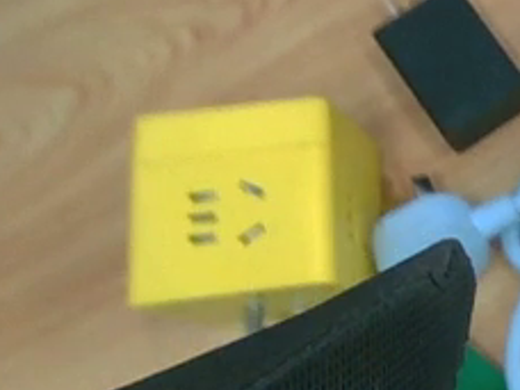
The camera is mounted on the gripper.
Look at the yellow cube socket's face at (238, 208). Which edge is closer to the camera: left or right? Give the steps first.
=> Normal (right, down, forward): [-0.38, -0.23, -0.90]
Result: The right edge
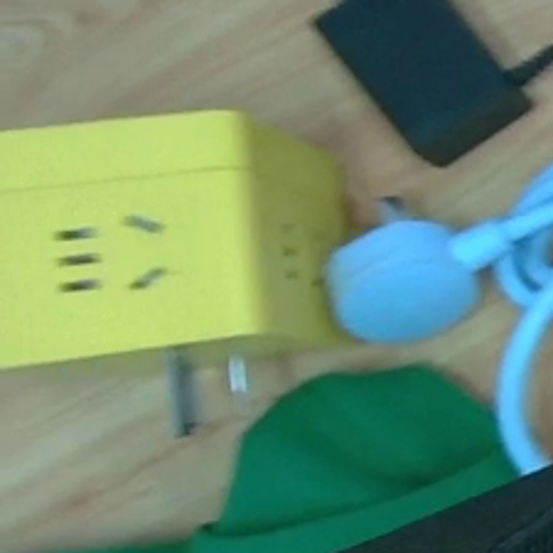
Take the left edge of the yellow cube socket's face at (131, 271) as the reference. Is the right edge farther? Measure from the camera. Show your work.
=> Normal (right, down, forward): [-0.41, -0.11, -0.91]
Result: No
